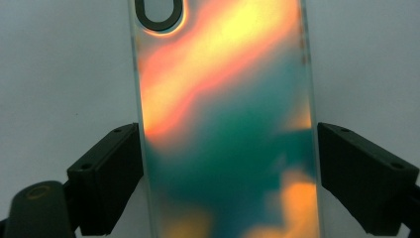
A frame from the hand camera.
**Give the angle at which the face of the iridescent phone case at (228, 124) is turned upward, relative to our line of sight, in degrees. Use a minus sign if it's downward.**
-2

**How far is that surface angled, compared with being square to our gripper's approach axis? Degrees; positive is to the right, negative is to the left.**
-2

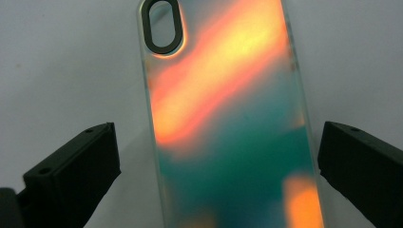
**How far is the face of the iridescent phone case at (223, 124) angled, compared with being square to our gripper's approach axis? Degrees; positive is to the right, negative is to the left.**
-7

